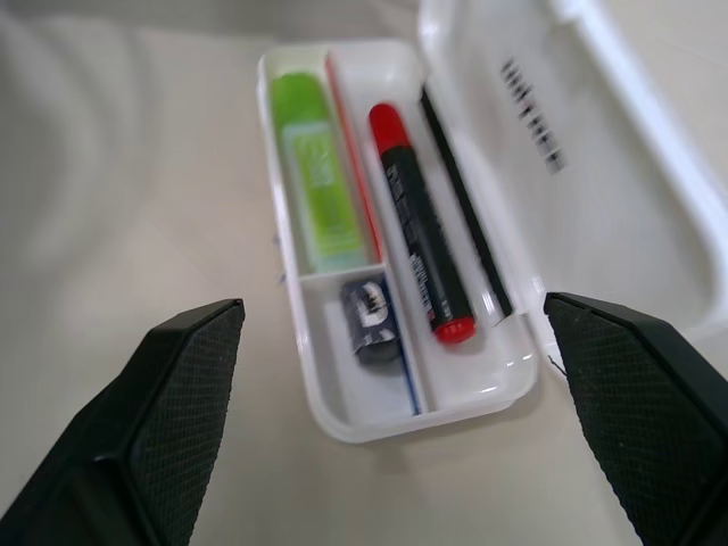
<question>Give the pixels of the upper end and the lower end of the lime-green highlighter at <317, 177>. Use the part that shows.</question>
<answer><289, 73> and <342, 271></answer>
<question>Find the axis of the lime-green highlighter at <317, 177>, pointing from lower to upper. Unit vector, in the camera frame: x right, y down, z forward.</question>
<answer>(-0.26, -0.90, 0.35)</answer>
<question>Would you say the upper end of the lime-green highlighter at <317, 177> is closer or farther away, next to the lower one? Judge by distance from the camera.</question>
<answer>farther away</answer>
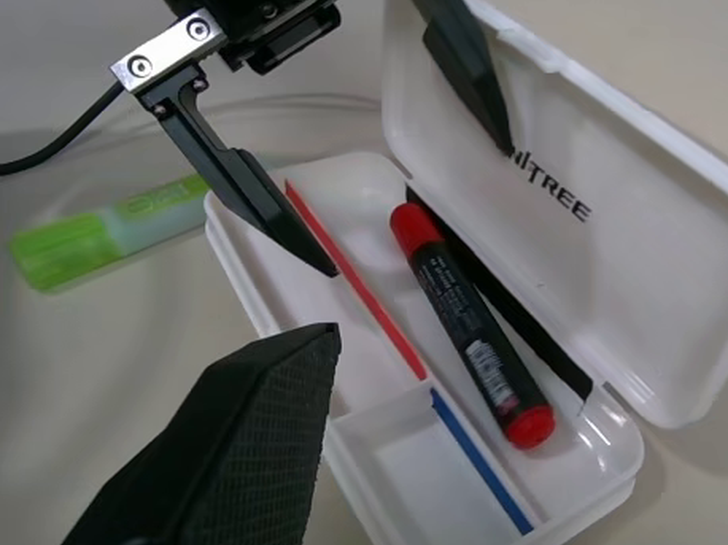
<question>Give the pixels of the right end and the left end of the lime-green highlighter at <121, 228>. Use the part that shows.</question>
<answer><210, 193> and <20, 269></answer>
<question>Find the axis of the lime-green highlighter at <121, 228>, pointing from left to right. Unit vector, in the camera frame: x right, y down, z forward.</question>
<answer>(0.83, -0.44, 0.33)</answer>
